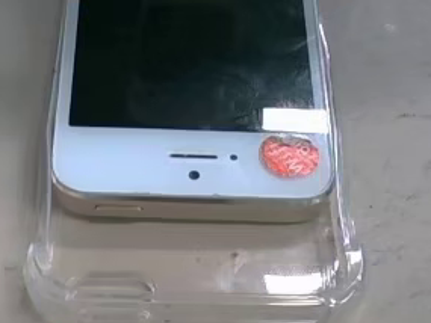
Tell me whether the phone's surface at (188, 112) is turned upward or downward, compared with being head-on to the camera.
upward
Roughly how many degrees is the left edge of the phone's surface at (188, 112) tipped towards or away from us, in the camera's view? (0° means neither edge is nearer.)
towards us by 4 degrees
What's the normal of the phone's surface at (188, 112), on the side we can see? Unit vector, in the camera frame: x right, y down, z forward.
(0.09, -0.67, -0.74)
